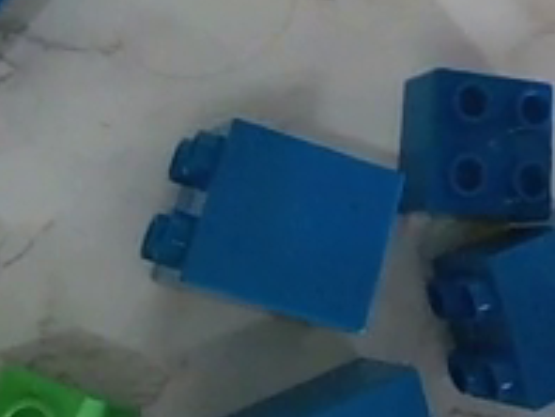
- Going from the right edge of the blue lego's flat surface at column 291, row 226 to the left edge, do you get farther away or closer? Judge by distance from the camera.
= Closer
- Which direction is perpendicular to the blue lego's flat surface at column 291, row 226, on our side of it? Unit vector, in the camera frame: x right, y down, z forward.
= x=0.28, y=-0.04, z=-0.96
